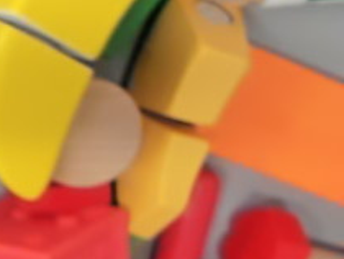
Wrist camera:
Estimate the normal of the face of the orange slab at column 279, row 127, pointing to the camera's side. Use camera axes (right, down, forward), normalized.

(0.41, 0.22, -0.89)

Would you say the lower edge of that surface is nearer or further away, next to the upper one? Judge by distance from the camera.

Further away

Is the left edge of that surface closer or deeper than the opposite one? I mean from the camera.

Closer

